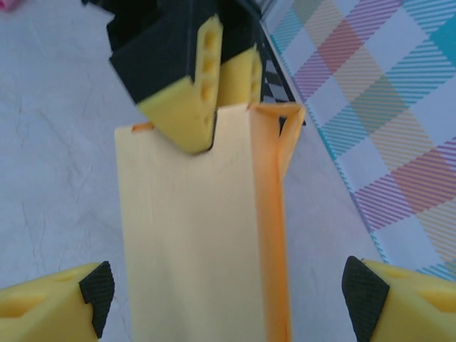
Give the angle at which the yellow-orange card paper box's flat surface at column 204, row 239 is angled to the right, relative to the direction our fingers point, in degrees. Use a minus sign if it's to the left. -32
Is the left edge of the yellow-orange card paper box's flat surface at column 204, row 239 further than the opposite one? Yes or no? Yes
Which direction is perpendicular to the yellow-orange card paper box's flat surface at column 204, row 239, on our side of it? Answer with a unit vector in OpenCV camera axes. [-0.50, 0.06, -0.86]
